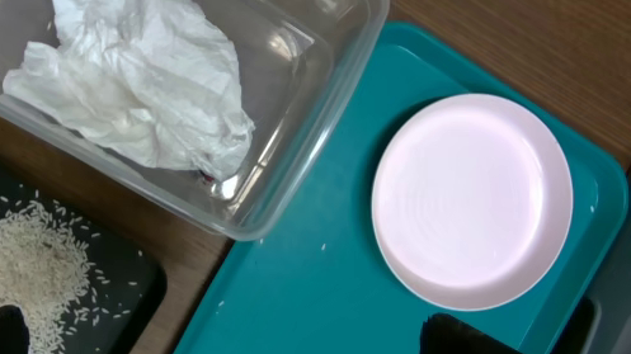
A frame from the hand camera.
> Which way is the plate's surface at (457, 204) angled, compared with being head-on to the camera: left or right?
right
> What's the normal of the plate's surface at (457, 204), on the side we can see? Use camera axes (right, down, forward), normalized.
x=0.32, y=0.02, z=-0.95
